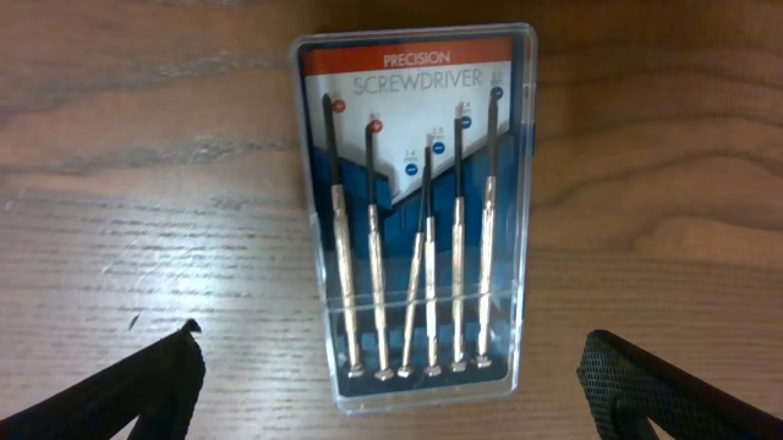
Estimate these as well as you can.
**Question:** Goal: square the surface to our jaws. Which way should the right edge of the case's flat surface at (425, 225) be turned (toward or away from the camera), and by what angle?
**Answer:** turn it 6 deg toward the camera

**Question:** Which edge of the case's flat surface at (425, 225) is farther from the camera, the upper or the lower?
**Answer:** the lower edge

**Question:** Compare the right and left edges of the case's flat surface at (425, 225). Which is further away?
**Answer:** the right edge

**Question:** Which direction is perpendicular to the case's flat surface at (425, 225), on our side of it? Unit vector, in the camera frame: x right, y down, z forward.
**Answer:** [0.11, 0.30, -0.95]

